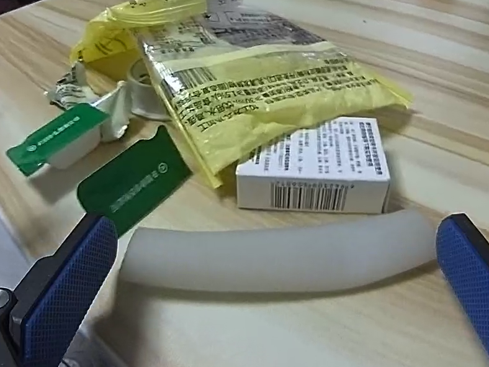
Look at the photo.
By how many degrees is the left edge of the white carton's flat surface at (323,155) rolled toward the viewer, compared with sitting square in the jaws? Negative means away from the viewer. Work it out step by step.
Normal (right, down, forward): (-0.05, -0.74, -0.67)
Line between the fingertips: (1.00, 0.01, -0.09)
Result: 0
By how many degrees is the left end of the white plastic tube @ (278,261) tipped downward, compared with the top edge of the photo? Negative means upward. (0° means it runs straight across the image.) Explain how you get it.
Ends: left (119,261); right (437,242)
Result: 3
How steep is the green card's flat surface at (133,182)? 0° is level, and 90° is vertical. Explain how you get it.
Normal (right, down, forward): (0.71, -0.09, -0.70)
Up: (-0.04, -0.74, -0.68)
Result: 59°
